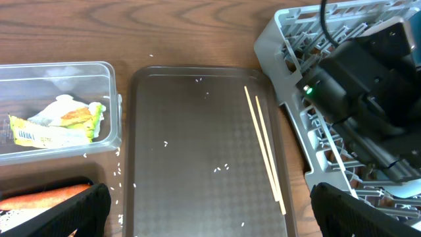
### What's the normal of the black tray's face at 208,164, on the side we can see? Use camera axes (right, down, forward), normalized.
[0.17, -0.29, -0.94]

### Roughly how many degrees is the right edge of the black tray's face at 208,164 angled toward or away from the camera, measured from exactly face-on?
Away by 9°

